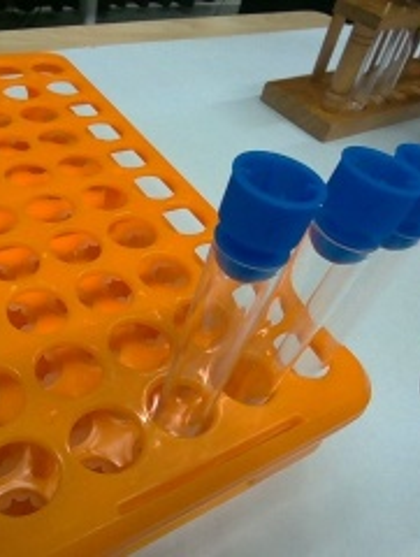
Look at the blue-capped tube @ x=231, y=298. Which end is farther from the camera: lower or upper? The lower end.
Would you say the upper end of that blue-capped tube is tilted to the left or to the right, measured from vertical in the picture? To the right.
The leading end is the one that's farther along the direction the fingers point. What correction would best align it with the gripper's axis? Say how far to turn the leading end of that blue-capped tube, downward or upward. Turn it upward by 58°.
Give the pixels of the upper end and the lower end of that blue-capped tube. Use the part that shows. x=287, y=157 and x=176, y=435
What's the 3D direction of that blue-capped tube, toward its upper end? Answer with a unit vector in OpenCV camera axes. (0.22, -0.65, -0.73)
